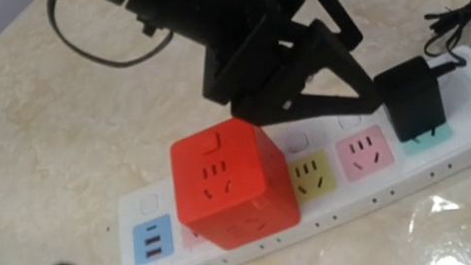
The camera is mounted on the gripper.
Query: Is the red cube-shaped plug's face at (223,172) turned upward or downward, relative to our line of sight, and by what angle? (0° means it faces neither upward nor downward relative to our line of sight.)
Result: 26° upward
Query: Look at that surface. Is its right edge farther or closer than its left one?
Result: closer
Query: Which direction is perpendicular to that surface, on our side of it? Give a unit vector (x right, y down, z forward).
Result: (-0.42, -0.46, -0.78)
